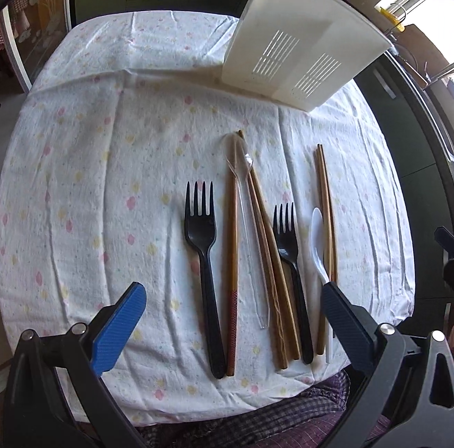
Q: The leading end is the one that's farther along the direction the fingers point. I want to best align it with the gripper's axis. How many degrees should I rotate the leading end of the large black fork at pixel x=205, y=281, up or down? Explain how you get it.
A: Ends: upper x=195, y=181; lower x=221, y=378
Axis, lower to upper (right, down, forward): x=-0.12, y=-0.98, z=0.16
Fingers: x=0.02, y=-0.26, z=0.97
Result: turn it 66 deg down
